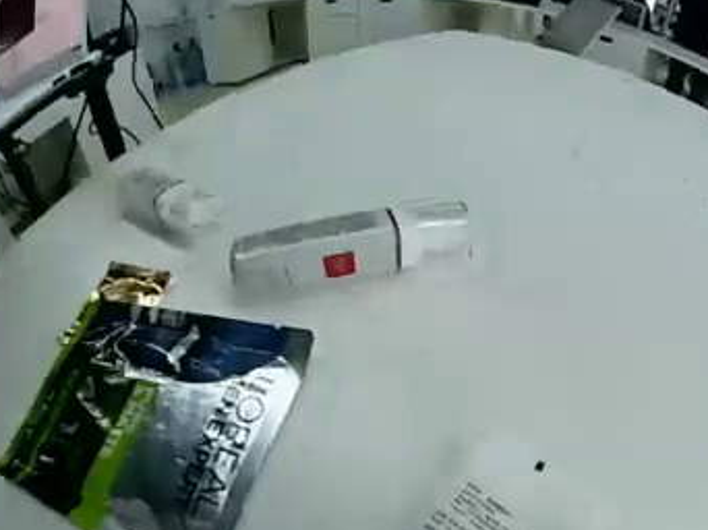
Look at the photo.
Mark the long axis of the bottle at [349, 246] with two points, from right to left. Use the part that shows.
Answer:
[469, 229] and [231, 274]
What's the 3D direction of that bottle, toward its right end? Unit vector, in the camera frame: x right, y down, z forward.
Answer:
x=0.98, y=-0.18, z=0.10
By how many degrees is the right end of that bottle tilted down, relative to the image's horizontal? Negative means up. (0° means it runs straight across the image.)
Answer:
-11
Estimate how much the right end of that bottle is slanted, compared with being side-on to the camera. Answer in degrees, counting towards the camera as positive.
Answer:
-6
